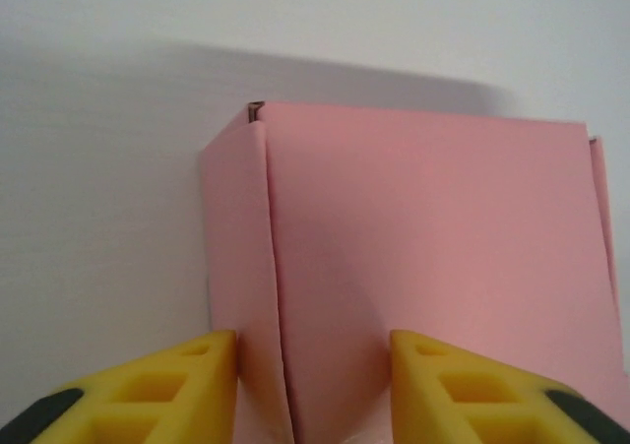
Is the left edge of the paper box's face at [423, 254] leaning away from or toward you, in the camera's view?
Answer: toward me
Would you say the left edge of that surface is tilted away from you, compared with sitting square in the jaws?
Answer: no
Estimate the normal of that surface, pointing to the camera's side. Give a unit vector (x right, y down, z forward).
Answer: (0.46, -0.06, -0.88)
